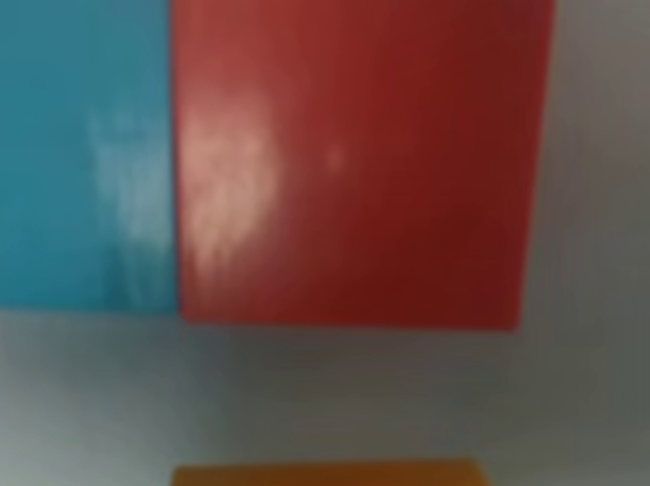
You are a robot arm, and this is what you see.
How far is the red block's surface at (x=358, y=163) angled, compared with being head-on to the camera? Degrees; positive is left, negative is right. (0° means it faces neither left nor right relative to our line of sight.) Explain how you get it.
Normal (right, down, forward): x=-0.02, y=0.15, z=-0.99
Result: 0
